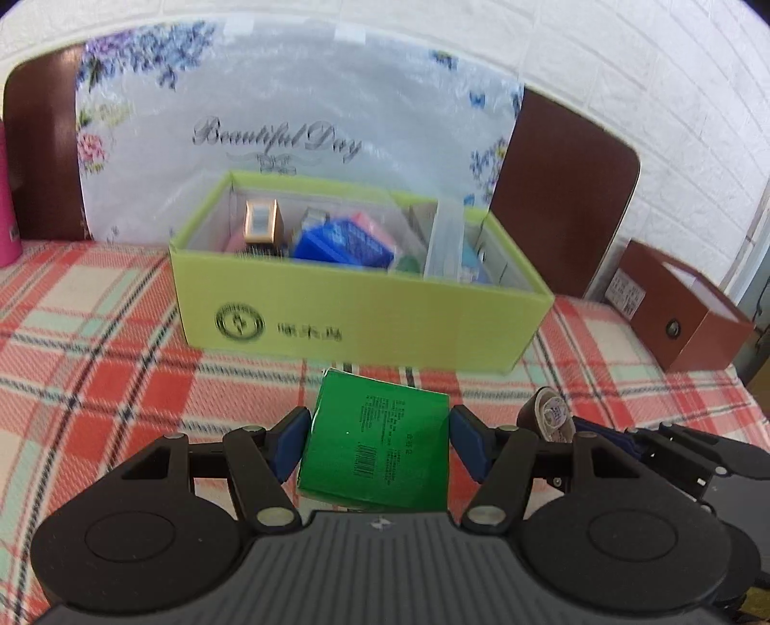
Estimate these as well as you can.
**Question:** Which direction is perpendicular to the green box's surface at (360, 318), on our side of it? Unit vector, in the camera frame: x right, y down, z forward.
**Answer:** [0.11, 0.66, -0.74]

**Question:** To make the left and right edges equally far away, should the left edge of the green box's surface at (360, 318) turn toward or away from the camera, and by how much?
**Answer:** turn it away from the camera by 5°

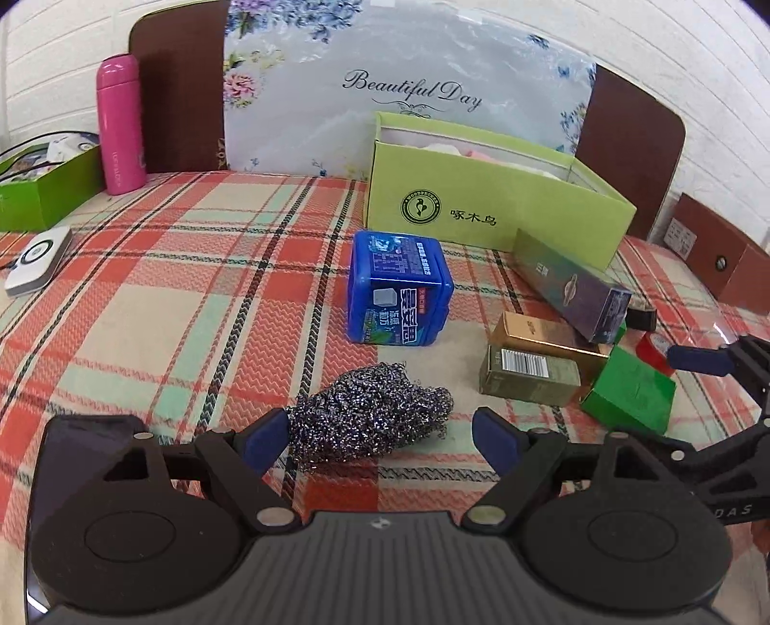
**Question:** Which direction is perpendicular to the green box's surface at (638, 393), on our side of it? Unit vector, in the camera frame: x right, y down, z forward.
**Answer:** [0.04, -0.78, -0.63]

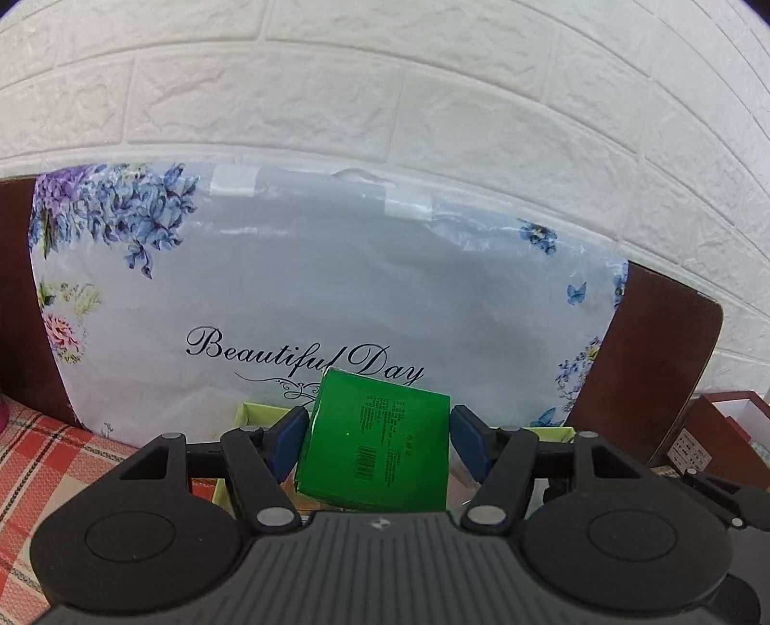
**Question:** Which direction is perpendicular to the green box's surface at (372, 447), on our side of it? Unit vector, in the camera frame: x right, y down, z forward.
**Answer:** [0.22, -0.58, -0.78]

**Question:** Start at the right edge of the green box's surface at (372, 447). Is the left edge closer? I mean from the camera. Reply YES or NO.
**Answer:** YES

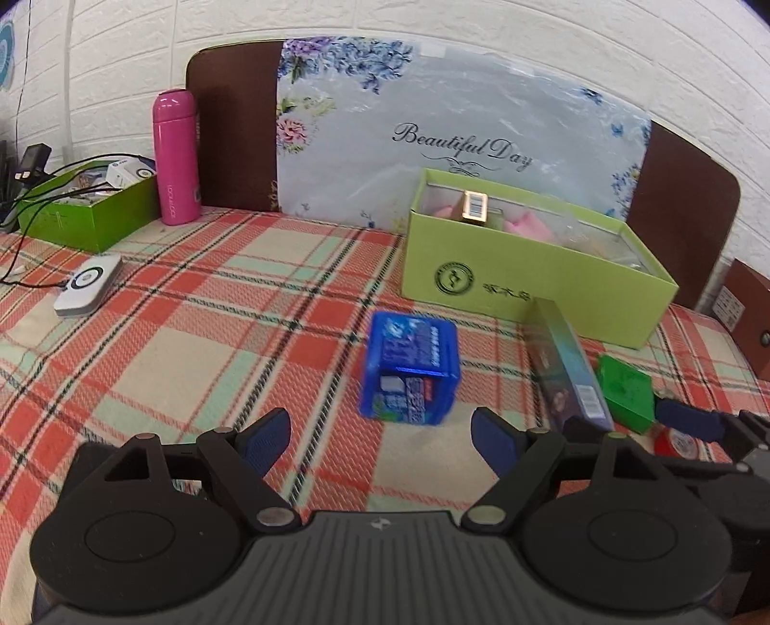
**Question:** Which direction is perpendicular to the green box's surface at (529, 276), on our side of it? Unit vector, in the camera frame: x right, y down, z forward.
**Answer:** [-0.18, 0.61, -0.77]

